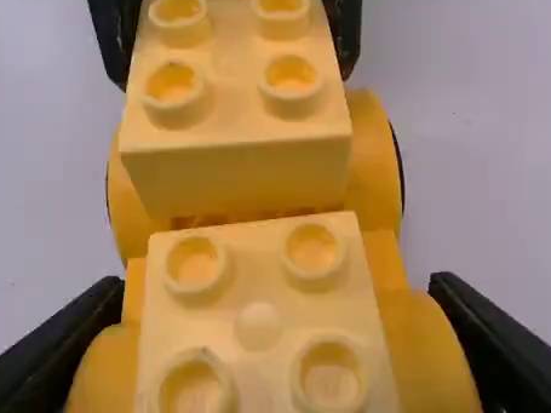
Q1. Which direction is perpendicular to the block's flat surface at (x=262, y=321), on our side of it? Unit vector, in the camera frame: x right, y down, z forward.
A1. [-0.03, -0.47, -0.88]

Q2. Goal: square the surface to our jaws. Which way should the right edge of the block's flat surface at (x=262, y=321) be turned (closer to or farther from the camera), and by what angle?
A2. 0 degrees

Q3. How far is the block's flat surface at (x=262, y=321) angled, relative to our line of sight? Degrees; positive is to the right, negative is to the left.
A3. -3

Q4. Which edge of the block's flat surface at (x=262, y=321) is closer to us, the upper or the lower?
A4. The lower edge

